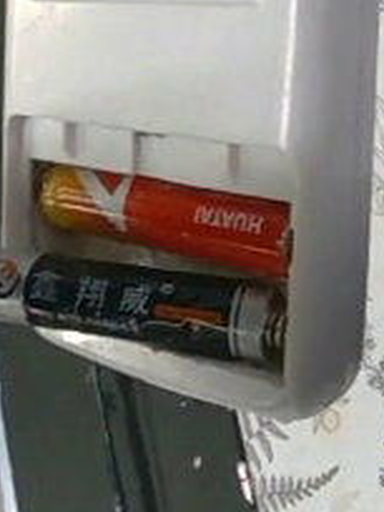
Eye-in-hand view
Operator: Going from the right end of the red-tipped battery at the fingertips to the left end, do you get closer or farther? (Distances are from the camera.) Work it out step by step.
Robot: Ends: left column 37, row 191; right column 292, row 244
Axis, right to left (right, down, forward): (-0.81, -0.18, 0.56)
Result: farther
